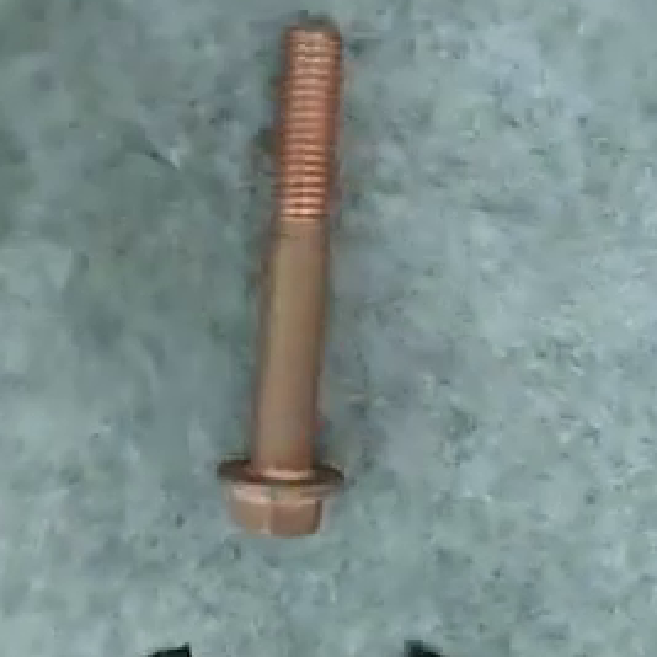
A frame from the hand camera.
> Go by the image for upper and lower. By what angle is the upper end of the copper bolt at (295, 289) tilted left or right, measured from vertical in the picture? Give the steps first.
Ends: upper (314, 20); lower (277, 535)
Result: Right by 4 degrees
